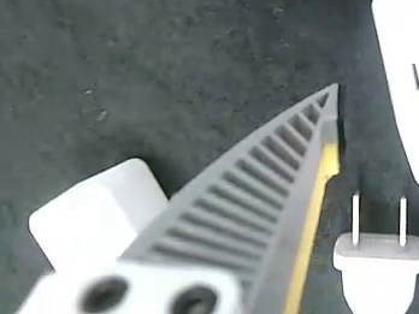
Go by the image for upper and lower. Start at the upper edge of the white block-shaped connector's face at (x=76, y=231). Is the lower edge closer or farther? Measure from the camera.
farther
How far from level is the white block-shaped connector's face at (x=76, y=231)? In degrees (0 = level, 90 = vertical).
2°
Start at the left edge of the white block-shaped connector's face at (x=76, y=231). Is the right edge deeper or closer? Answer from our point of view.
closer
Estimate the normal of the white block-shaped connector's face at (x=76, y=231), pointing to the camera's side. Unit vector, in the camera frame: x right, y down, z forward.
[-0.40, 0.44, -0.80]
